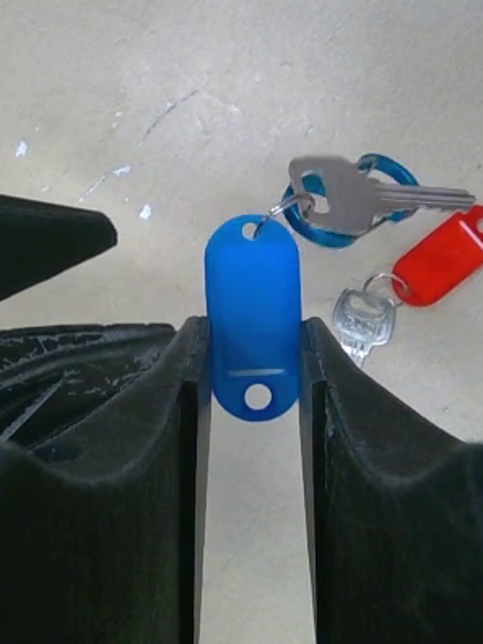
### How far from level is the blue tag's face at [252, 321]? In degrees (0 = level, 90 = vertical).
20 degrees

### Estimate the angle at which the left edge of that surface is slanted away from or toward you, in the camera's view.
3 degrees toward me

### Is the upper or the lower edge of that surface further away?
The lower edge

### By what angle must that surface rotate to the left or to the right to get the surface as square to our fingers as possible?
Turn it 5 degrees to the left

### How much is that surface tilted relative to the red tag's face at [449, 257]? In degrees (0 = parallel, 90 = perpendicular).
22 degrees

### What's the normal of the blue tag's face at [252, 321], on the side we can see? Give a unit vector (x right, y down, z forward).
x=0.03, y=0.20, z=-0.98

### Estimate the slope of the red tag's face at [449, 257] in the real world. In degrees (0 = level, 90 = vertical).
5 degrees

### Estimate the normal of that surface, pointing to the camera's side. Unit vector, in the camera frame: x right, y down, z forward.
x=-0.33, y=0.09, z=-0.94

